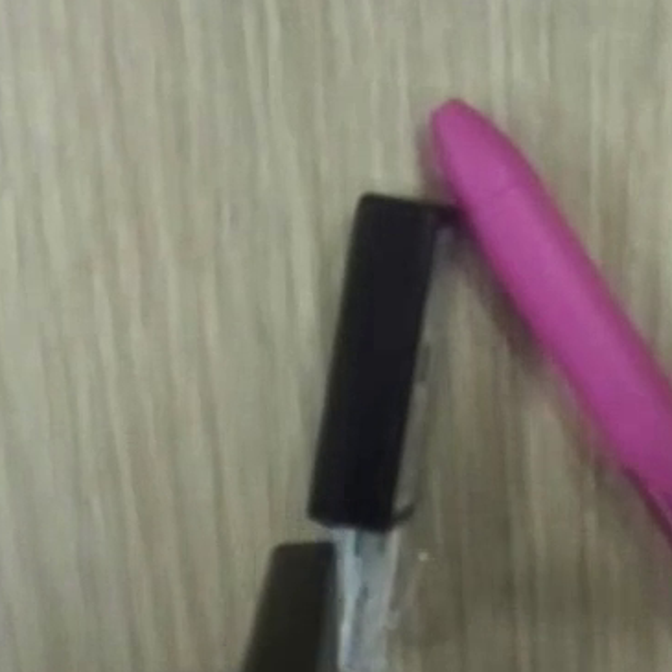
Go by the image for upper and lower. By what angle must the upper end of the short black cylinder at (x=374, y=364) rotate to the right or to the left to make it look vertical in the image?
turn it left by 9°

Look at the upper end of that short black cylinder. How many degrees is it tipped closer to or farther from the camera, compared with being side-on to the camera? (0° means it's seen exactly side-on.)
closer by 6°

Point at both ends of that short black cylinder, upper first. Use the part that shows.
(x=401, y=194) and (x=348, y=531)

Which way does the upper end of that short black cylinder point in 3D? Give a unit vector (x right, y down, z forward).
x=0.15, y=-0.98, z=-0.09

